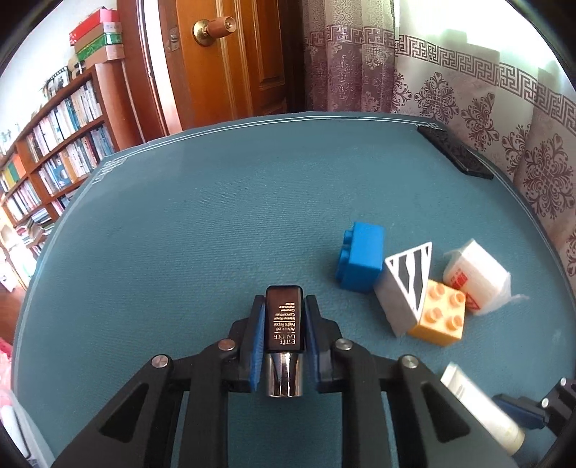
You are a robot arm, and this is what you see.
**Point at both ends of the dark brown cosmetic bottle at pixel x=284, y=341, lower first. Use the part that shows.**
x=285, y=397 and x=282, y=285

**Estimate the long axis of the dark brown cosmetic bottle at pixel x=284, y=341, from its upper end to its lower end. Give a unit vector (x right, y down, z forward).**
[0.03, 0.81, -0.59]

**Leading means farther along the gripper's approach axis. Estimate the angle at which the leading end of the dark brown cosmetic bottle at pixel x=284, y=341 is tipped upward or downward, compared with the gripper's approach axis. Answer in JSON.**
{"direction": "up", "degrees": 42}

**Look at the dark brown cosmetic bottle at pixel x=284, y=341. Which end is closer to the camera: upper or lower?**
Lower.

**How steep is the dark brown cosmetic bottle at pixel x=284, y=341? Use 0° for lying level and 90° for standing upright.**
6 deg.

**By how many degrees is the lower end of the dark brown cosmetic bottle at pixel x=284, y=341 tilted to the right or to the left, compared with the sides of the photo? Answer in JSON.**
{"direction": "right", "degrees": 1}

